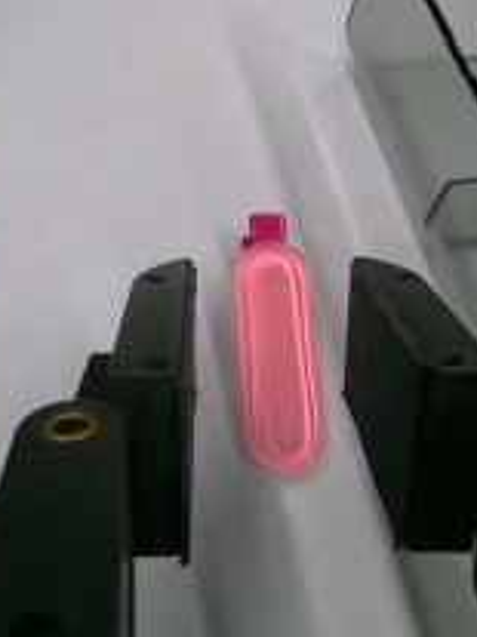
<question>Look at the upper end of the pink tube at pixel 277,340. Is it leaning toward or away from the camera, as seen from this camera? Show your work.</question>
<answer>Ends: upper 262,213; lower 292,472
Axis, lower to upper (right, down, forward): x=-0.09, y=-0.97, z=0.22
Result: away from the camera</answer>
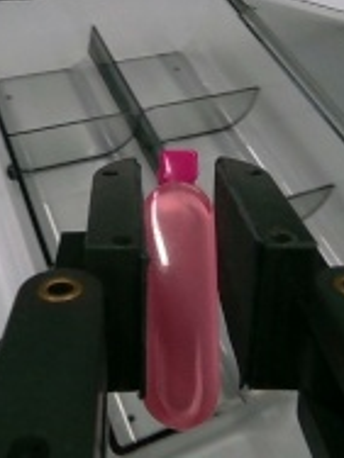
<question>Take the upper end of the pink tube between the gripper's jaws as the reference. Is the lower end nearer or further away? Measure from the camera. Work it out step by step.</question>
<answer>Ends: lower 185,430; upper 176,151
Axis, upper to lower (right, down, forward): x=0.02, y=0.94, z=-0.33
Result: nearer</answer>
